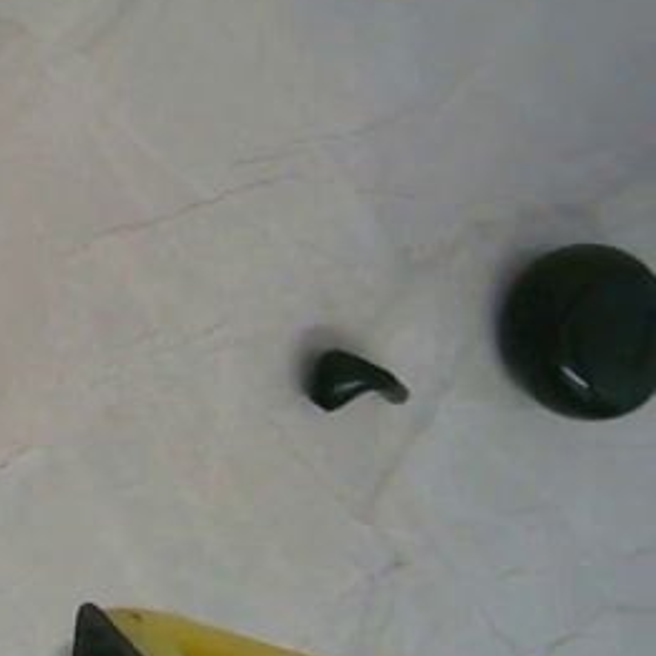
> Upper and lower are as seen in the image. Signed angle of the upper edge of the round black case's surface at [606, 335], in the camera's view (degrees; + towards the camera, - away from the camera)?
-2
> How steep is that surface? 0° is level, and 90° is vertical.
5°
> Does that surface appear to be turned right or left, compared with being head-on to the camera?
right
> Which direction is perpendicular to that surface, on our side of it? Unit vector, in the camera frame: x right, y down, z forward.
x=0.64, y=-0.02, z=-0.77
